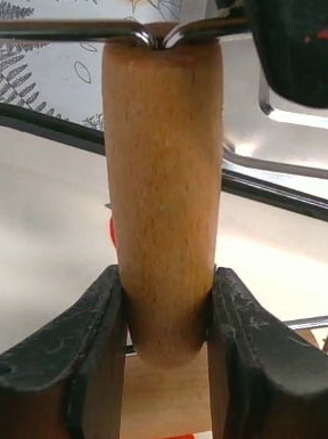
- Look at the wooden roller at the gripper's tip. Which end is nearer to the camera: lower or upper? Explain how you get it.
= Ends: lower x=169, y=367; upper x=160, y=43
Axis, upper to lower (right, down, forward): [0.02, 0.82, 0.57]
Result: the upper end
